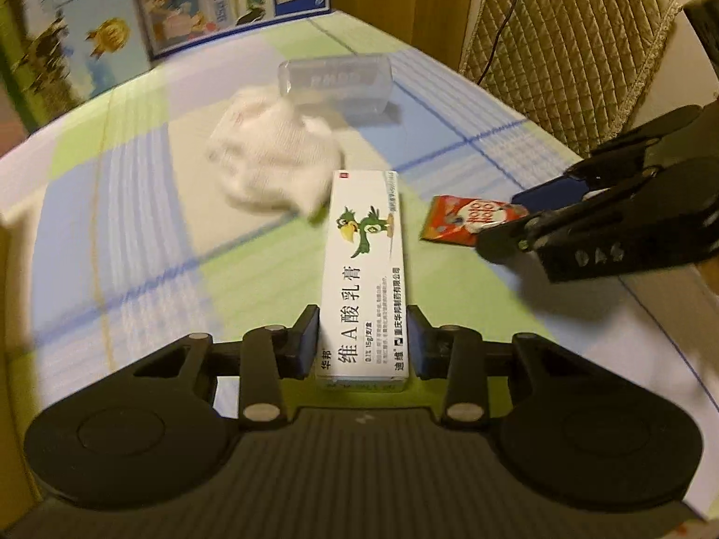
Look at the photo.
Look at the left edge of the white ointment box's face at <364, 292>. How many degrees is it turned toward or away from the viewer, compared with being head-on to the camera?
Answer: 2° toward the viewer
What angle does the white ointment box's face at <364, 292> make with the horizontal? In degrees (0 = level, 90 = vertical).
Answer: 0°
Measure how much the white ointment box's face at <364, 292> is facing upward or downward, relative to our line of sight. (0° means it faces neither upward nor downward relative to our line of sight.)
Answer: 27° upward
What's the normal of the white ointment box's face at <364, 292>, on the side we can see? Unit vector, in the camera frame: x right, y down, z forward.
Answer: (0.02, -0.52, -0.86)
